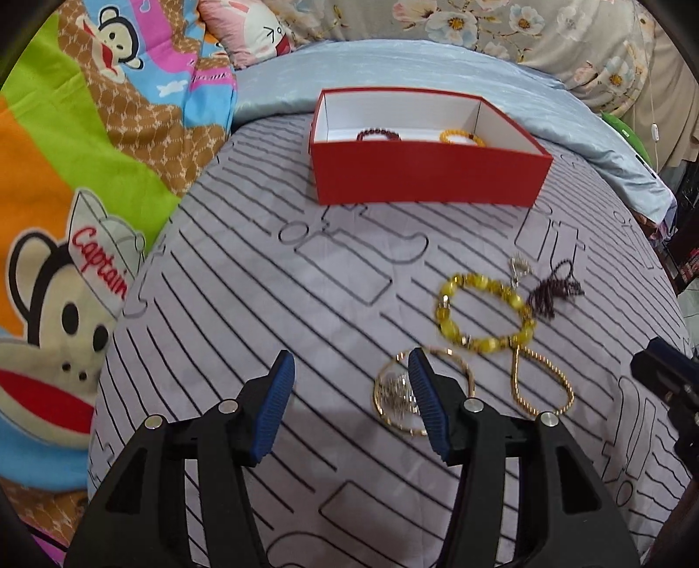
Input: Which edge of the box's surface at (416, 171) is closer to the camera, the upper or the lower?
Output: the upper edge
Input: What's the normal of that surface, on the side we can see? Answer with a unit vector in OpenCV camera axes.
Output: (0.03, 0.85, -0.53)
